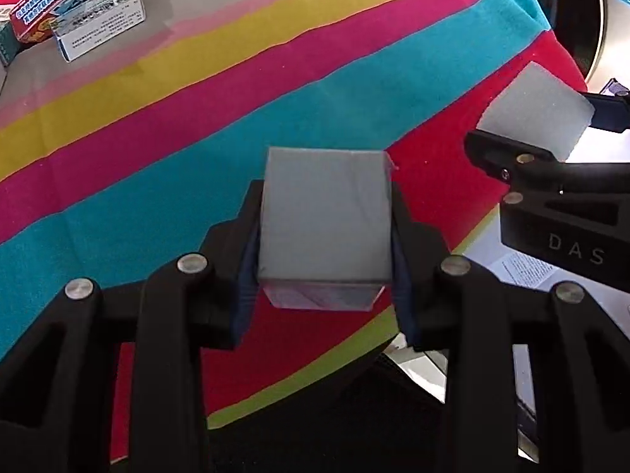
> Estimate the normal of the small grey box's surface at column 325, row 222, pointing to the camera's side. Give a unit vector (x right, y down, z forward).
[-0.03, -0.23, -0.97]
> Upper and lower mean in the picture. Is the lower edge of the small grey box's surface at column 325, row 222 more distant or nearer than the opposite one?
Nearer
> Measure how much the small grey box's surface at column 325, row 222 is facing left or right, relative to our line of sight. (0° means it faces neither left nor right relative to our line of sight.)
0 deg
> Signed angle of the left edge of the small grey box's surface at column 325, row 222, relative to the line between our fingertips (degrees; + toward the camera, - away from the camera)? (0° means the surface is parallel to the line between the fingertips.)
-1
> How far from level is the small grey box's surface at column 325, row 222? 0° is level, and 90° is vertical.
9 deg
